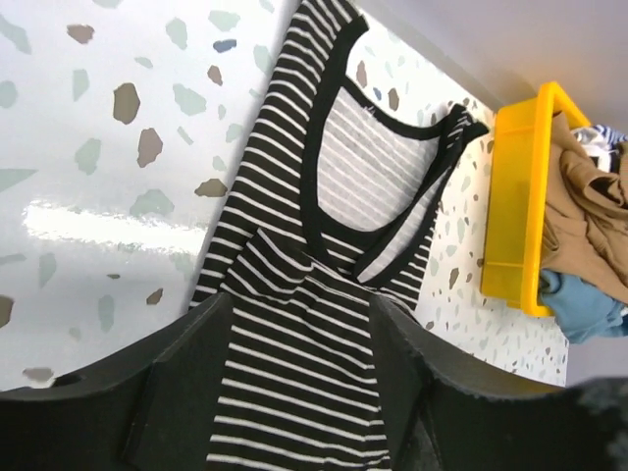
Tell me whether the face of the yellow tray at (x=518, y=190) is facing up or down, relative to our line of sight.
Up.
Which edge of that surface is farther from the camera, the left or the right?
Left.
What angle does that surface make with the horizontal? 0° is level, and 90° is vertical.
77°.
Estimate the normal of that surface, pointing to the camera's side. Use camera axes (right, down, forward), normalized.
x=-0.89, y=-0.14, z=-0.44
